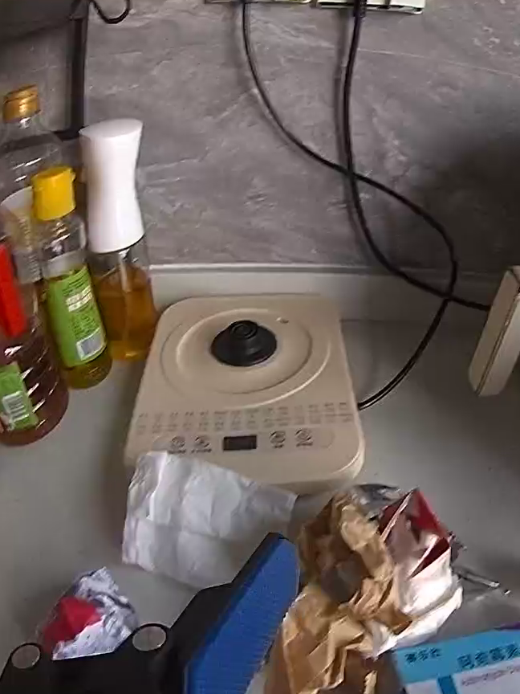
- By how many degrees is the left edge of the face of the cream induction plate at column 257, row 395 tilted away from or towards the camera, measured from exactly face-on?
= Away from the camera by 6°.
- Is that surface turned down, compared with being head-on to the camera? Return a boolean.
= False
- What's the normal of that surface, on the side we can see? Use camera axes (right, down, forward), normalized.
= [-0.05, -0.81, -0.59]
